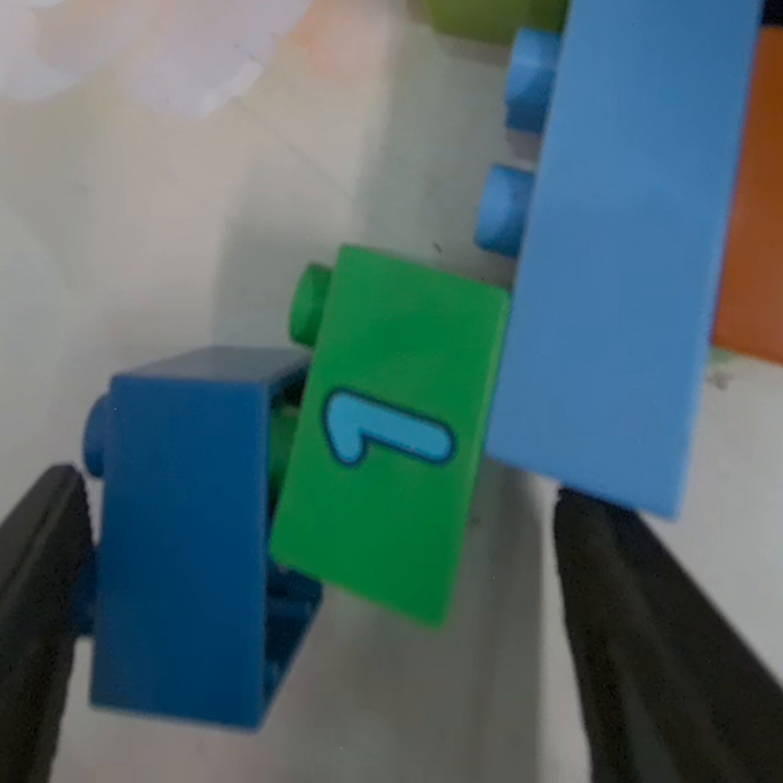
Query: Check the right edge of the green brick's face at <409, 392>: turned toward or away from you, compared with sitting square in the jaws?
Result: Toward.
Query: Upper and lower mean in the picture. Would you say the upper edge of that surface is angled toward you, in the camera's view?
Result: Yes.
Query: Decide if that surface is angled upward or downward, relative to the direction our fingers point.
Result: Up.
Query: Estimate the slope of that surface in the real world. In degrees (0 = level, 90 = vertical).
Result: 1 deg.
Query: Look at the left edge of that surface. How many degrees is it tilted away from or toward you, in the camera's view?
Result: Away by 8 deg.
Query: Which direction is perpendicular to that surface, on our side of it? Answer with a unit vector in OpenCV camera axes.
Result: x=-0.16, y=0.16, z=-0.97
